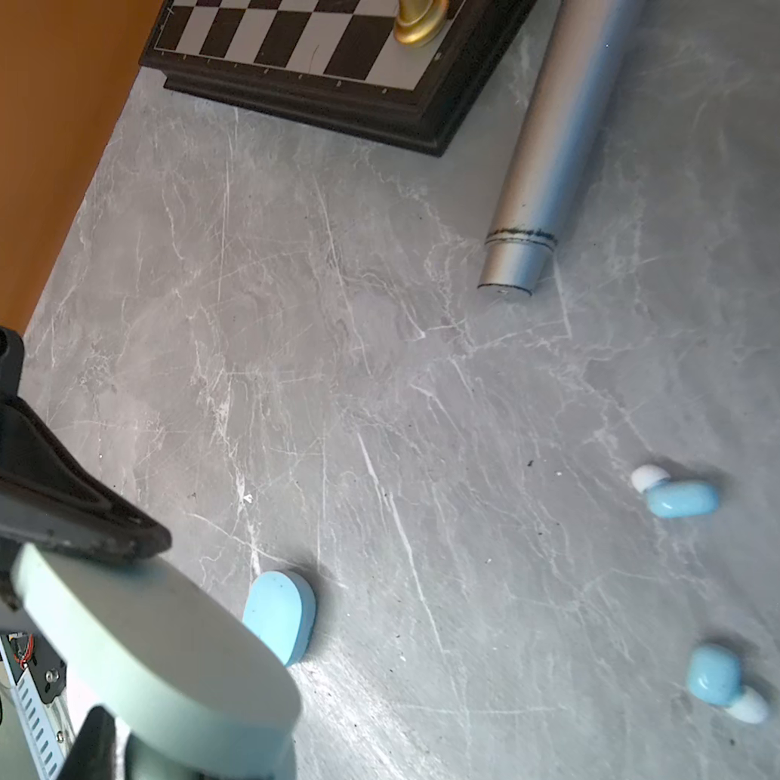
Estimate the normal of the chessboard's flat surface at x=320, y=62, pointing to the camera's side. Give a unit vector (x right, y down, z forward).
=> (-0.36, -0.21, -0.91)
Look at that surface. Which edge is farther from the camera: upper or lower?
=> Upper
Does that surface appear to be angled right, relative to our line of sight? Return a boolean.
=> False
